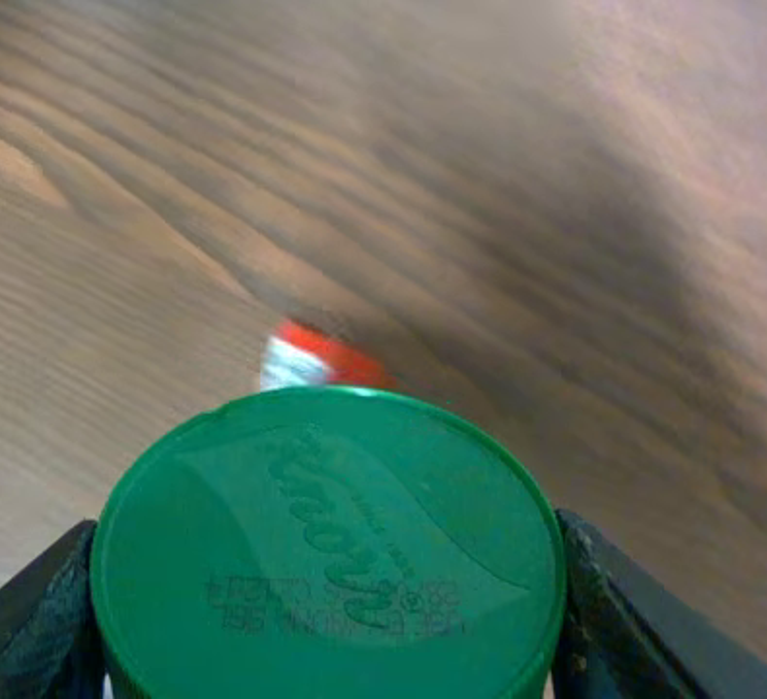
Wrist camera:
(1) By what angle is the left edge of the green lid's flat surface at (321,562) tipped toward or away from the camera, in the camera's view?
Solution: toward the camera by 2 deg
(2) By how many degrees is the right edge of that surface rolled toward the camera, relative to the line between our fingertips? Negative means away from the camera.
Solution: -2
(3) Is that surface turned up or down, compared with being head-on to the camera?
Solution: up
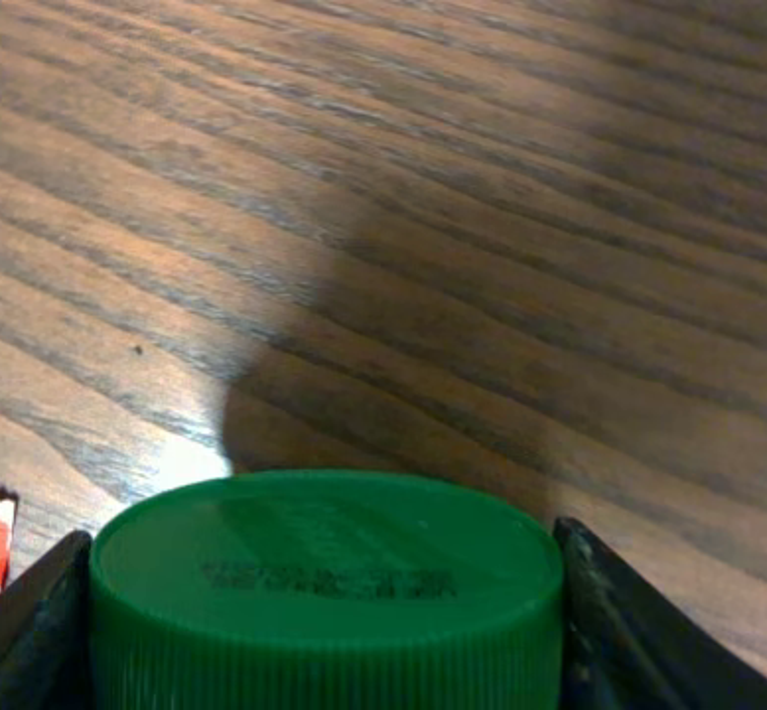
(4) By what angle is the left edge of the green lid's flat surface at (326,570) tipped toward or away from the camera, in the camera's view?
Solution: toward the camera by 3 deg
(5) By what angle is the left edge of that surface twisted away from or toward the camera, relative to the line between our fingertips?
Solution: toward the camera by 1 deg
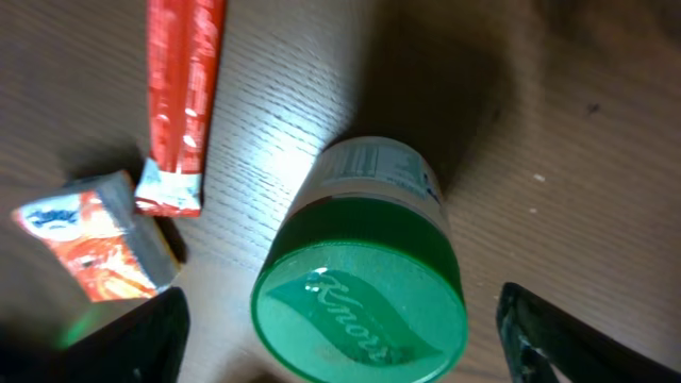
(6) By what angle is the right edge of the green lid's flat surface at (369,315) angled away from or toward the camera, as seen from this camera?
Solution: toward the camera by 7 deg
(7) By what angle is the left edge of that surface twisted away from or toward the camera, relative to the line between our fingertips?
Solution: away from the camera by 8 deg
